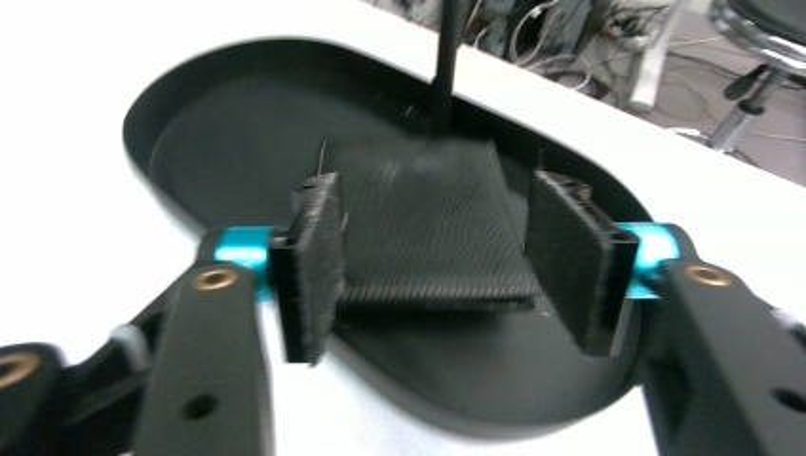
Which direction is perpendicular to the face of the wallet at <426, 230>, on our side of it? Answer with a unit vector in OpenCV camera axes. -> x=-0.01, y=-0.57, z=-0.82
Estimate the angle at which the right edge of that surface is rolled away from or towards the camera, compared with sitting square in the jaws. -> 1° towards
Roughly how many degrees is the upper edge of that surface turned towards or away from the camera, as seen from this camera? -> 34° away
